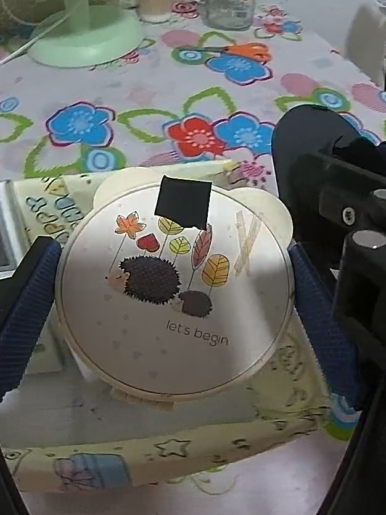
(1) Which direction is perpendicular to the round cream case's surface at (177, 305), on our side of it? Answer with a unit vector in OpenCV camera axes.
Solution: x=0.06, y=-0.36, z=-0.93
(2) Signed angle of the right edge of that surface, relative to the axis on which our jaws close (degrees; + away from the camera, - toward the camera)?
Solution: 0
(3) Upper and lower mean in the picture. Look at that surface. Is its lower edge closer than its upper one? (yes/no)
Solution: yes
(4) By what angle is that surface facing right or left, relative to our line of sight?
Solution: 2 degrees right
